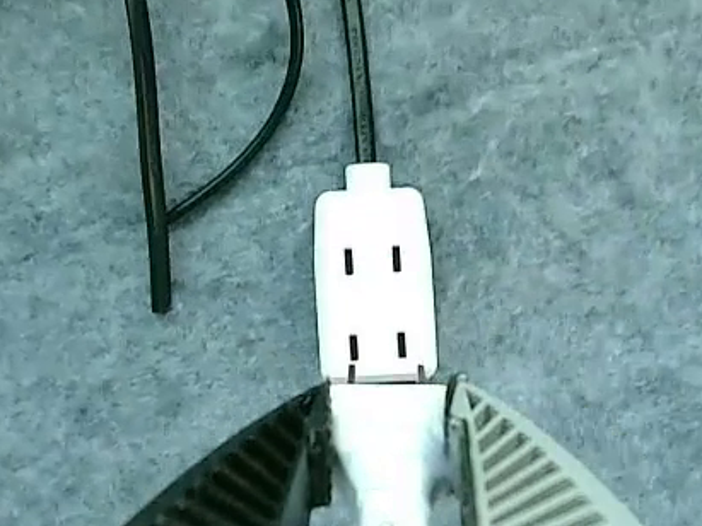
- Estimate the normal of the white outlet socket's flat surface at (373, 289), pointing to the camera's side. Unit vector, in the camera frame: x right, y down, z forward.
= x=-0.02, y=-0.05, z=-1.00
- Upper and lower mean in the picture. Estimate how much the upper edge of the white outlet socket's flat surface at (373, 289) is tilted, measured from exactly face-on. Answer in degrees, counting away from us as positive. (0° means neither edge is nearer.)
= 1
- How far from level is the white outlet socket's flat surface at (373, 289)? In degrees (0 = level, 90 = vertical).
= 4°.
